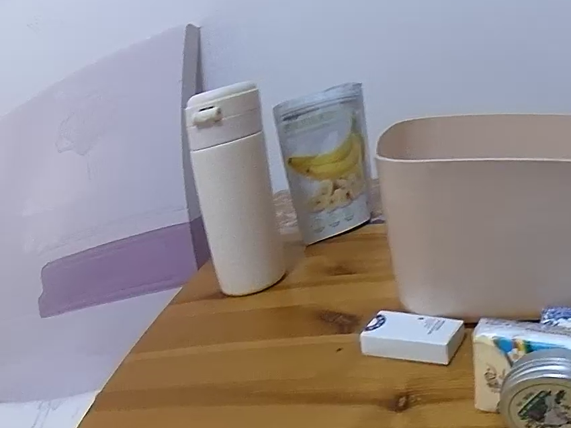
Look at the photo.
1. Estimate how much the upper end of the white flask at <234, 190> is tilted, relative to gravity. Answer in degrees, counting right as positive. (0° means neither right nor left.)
1
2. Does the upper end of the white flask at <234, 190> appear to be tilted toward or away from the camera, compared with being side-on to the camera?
toward
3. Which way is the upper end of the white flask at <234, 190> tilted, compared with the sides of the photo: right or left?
left
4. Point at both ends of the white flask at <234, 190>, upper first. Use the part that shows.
<221, 86> and <256, 293>
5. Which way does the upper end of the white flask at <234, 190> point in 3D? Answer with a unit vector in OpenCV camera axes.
(-0.19, -0.93, -0.30)
